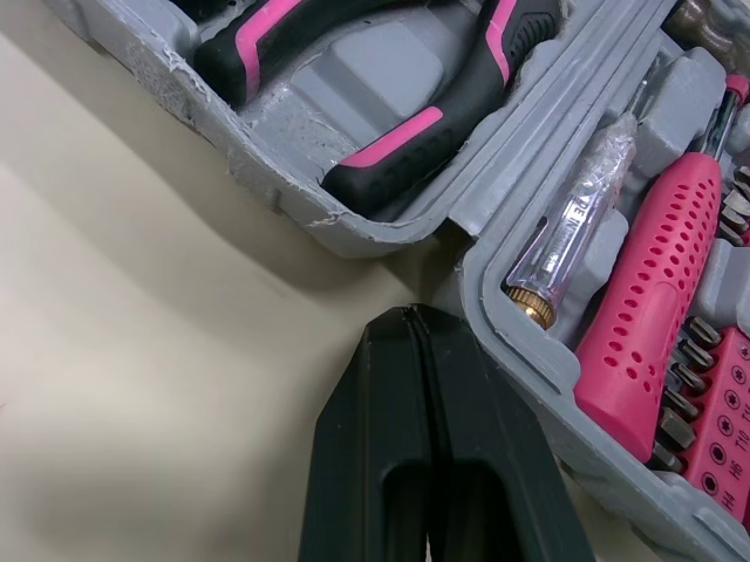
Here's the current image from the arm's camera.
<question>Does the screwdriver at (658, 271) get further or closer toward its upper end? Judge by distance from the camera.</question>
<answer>further</answer>
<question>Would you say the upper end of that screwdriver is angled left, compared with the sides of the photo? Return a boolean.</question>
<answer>false</answer>
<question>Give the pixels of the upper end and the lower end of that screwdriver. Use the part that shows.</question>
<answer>(735, 75) and (591, 439)</answer>
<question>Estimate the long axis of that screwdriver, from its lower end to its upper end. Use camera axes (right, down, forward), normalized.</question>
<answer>(0.56, -0.68, 0.47)</answer>
